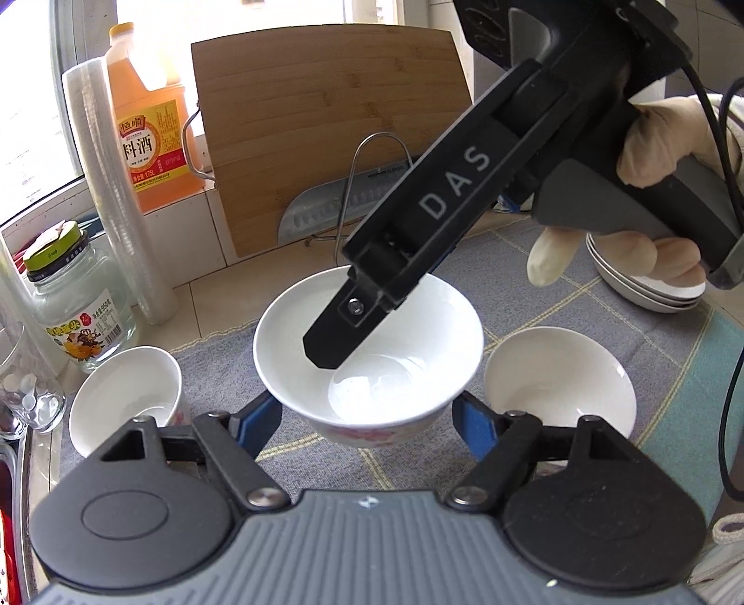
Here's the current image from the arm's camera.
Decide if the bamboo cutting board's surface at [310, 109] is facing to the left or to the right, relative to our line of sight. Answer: To the right.
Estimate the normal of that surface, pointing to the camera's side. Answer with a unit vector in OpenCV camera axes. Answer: x=0.44, y=0.18, z=-0.88
